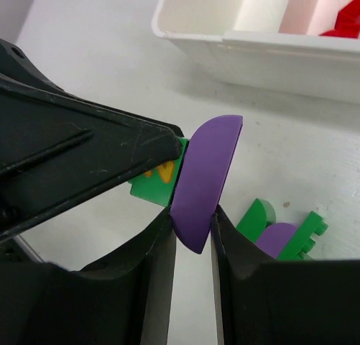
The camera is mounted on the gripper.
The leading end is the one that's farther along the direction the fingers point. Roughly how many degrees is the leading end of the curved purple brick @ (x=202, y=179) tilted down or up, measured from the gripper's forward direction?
47° up.
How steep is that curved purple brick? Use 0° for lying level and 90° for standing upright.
8°.
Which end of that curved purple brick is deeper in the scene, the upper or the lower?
Lower.
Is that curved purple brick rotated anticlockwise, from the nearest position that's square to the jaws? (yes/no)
No.
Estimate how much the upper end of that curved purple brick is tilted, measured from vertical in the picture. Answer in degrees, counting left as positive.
-16
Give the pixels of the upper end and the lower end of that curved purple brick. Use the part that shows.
(x=222, y=110) and (x=183, y=249)
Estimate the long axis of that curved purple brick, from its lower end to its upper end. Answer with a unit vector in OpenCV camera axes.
(0.26, -0.96, -0.14)
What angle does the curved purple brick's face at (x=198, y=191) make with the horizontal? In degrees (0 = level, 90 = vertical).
28°.
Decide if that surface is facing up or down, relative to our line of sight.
Down.
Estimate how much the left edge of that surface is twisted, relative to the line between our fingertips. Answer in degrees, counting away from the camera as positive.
4
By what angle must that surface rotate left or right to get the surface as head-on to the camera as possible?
Turn it 5° right.
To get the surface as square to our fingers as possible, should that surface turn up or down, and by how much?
Turn it 43° down.
